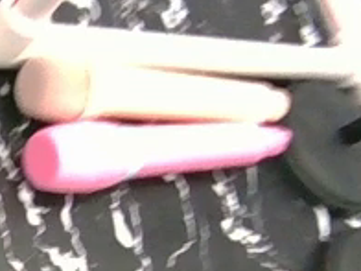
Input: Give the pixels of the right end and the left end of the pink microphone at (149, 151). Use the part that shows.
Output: (290, 142) and (22, 160)
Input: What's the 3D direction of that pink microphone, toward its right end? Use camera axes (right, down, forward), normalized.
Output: x=0.60, y=-0.01, z=0.80
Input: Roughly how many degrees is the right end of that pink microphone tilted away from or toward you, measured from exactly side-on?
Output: 52° away
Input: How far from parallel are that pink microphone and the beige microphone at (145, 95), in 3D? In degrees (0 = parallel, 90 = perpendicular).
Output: 5°
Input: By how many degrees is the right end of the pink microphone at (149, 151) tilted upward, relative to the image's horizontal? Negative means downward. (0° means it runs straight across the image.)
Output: 4
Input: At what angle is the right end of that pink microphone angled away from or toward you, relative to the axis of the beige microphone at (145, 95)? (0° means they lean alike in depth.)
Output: 3° away
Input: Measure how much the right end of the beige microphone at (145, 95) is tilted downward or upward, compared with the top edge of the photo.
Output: 4° down
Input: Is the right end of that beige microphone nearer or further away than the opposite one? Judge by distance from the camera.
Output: further away
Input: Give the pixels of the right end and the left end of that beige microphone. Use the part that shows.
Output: (289, 105) and (15, 87)
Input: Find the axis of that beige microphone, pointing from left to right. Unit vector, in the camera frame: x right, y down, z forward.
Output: x=0.64, y=0.05, z=0.77
